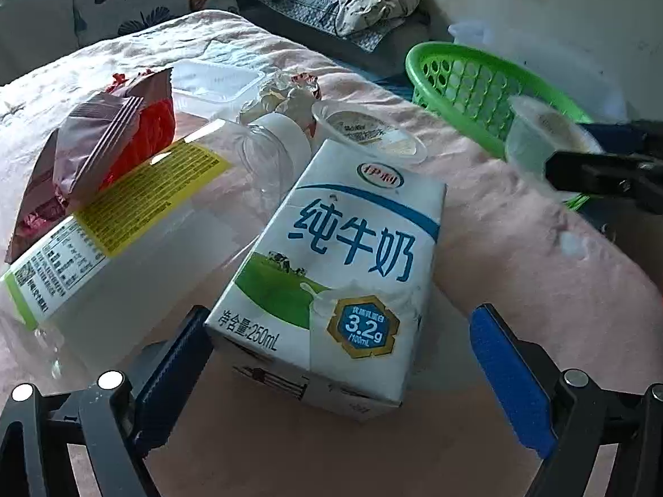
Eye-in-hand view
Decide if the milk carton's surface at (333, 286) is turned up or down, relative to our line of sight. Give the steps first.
Normal (right, down, forward): x=0.15, y=-0.58, z=-0.80
Result: Up
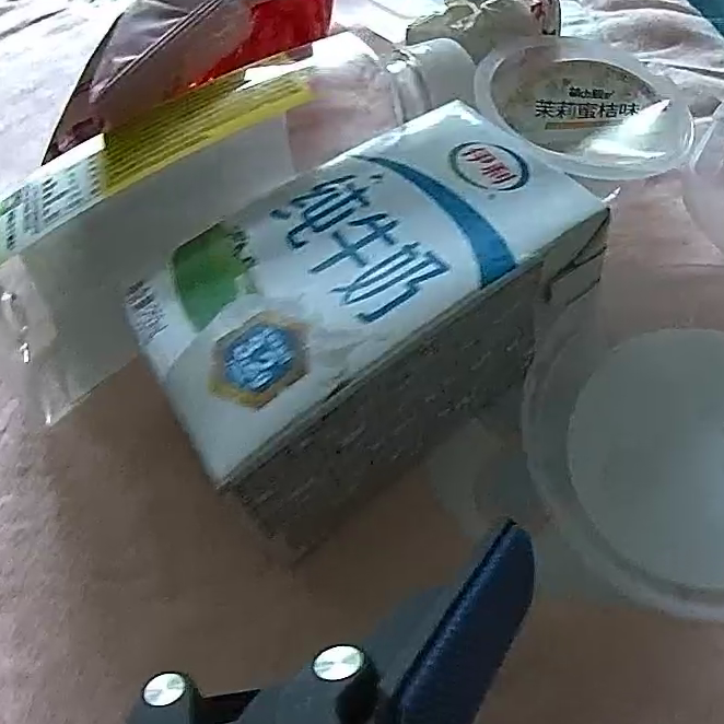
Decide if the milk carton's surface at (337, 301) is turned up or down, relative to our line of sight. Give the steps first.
Normal (right, down, forward): x=-0.16, y=-0.60, z=-0.78
Result: Up
